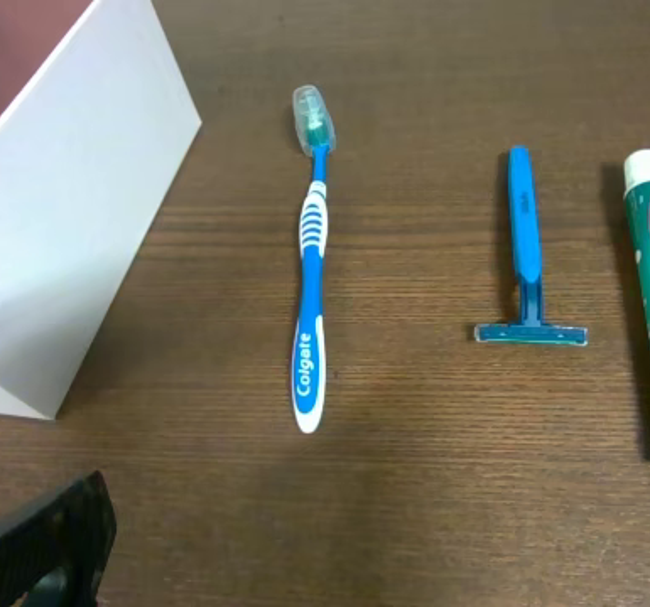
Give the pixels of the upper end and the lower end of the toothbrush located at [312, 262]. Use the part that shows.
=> [321, 85] and [305, 432]
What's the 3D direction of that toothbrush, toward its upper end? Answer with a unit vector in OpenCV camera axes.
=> x=0.02, y=-0.83, z=0.56
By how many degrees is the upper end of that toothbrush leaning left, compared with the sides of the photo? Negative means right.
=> -3
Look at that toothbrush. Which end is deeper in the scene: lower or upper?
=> upper
